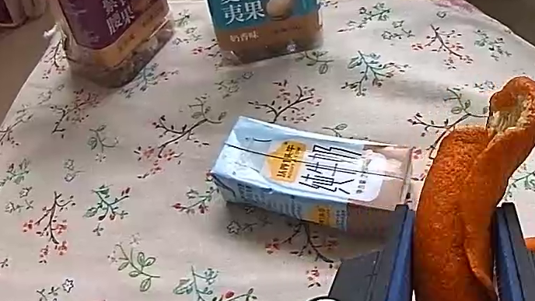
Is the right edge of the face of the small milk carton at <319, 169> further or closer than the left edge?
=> Closer
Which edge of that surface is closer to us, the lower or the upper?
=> The lower edge
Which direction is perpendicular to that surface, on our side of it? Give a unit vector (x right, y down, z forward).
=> (-0.24, -0.57, -0.79)
